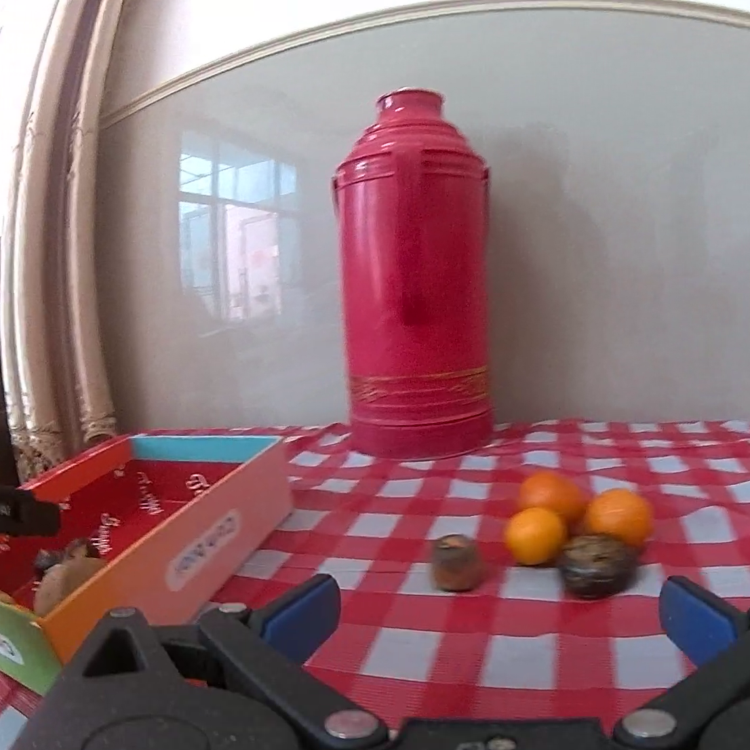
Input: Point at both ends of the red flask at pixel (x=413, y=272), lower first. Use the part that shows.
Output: (x=425, y=458) and (x=410, y=89)
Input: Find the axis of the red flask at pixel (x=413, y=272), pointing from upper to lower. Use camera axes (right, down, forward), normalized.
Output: (0.09, 0.98, 0.17)
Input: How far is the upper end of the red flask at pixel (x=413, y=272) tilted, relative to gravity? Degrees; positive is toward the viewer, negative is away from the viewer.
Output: 0
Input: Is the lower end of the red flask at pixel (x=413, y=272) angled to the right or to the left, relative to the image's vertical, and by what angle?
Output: Right by 2 deg
